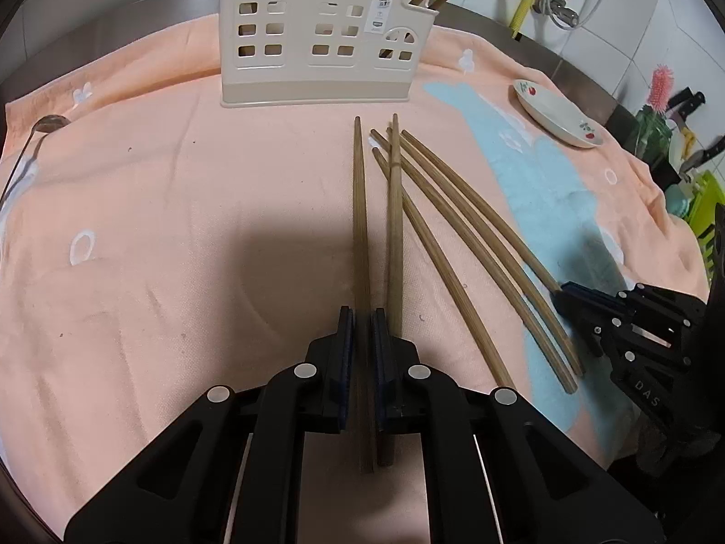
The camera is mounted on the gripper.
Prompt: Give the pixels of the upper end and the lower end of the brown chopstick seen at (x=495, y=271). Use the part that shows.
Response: (x=400, y=158) and (x=574, y=392)

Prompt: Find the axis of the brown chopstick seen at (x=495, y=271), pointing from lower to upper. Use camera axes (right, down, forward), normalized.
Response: (-0.51, -0.80, 0.32)

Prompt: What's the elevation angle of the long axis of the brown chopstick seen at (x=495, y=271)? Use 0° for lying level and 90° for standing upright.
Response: 0°

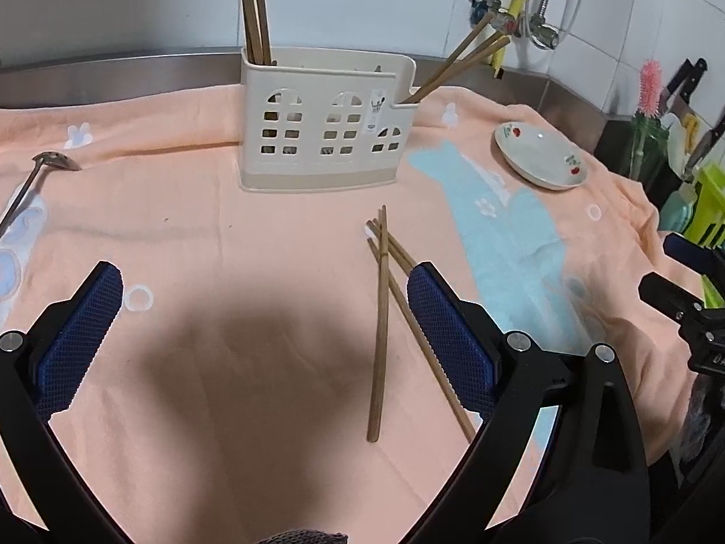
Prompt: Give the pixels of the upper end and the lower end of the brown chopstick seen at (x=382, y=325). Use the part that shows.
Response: (x=383, y=206) and (x=371, y=442)

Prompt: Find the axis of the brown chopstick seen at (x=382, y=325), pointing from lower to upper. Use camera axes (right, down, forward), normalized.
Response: (0.03, -0.80, 0.59)

